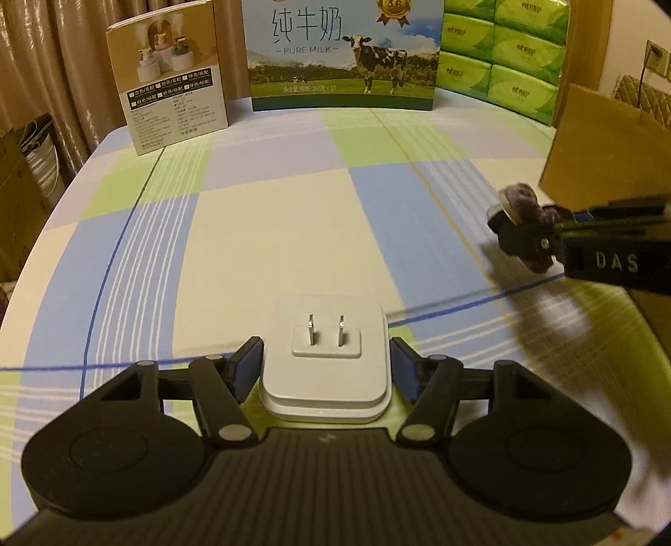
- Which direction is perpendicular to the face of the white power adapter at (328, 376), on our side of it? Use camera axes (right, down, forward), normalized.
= [0.00, -0.69, -0.73]
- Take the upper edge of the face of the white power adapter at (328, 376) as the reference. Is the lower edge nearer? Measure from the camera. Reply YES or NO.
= YES
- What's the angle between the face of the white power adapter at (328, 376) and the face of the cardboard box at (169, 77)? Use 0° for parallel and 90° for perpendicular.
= 87 degrees
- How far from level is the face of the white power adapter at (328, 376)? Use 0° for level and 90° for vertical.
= 4 degrees
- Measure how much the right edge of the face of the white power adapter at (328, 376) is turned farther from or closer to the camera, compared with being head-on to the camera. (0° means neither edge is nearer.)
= 1 degree closer
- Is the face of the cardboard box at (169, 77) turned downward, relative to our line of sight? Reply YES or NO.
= YES
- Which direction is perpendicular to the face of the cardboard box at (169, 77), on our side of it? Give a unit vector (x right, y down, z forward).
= [0.44, 0.69, -0.58]
